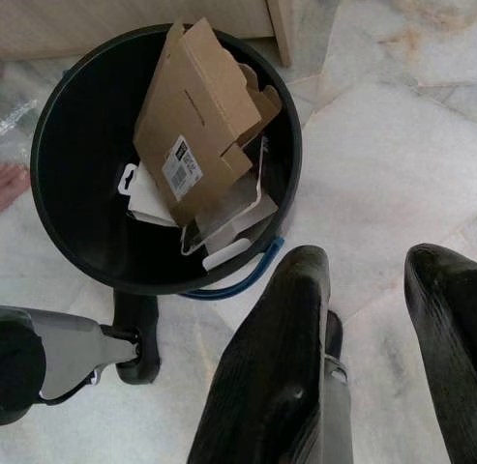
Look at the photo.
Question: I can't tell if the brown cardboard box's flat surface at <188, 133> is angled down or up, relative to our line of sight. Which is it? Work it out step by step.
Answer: Normal (right, down, forward): x=-0.69, y=0.54, z=-0.48
Result: Down

